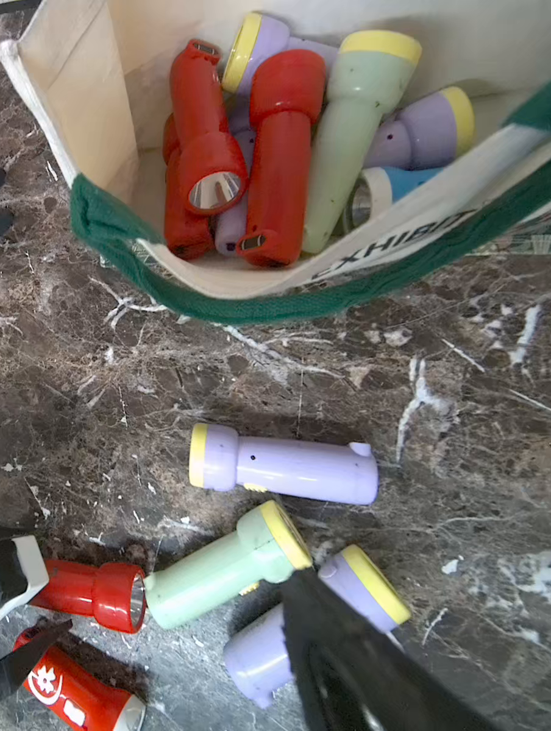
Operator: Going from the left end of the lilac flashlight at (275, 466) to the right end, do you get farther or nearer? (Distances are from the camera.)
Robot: farther
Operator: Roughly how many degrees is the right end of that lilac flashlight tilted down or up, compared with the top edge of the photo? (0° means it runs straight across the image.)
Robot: down by 9 degrees
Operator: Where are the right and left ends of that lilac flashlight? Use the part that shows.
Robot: (377, 482) and (189, 453)
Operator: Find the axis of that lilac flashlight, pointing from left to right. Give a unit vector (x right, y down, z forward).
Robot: (0.99, 0.09, 0.14)
